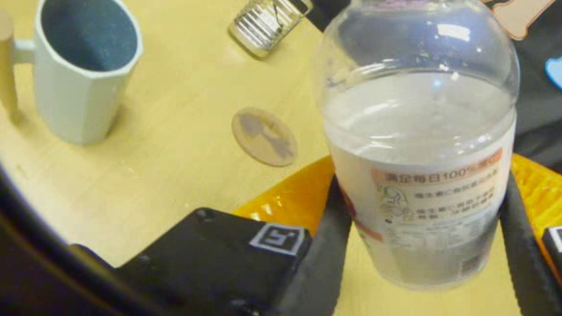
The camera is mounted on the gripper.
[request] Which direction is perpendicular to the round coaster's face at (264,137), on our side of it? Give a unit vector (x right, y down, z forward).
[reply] x=0.53, y=-0.52, z=-0.68
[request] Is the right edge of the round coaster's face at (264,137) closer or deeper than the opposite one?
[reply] Deeper.
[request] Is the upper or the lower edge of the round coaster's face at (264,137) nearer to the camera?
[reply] Lower.
